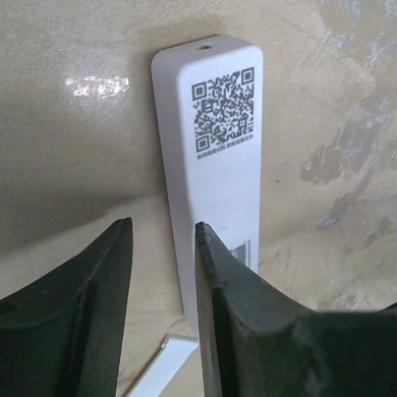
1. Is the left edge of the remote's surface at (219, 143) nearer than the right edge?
Yes
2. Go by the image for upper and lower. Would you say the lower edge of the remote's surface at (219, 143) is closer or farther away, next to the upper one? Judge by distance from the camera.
Farther away
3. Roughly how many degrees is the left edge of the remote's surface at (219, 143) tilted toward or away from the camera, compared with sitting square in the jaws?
Toward the camera by 30 degrees
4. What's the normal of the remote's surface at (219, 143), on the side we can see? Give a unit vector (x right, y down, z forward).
[0.54, 0.50, -0.68]
